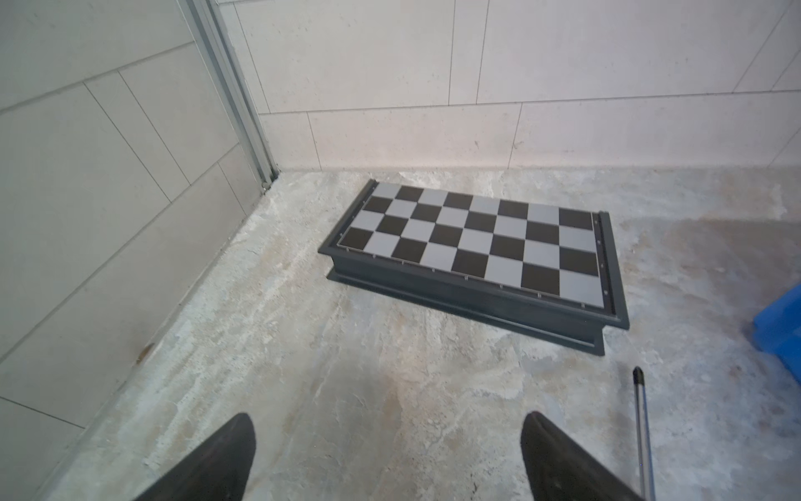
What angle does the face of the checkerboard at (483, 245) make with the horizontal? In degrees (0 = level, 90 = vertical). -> 1°
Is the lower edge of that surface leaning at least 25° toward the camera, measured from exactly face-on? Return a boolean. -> true
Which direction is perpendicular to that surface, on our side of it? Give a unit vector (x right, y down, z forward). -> x=-0.08, y=-0.71, z=-0.70
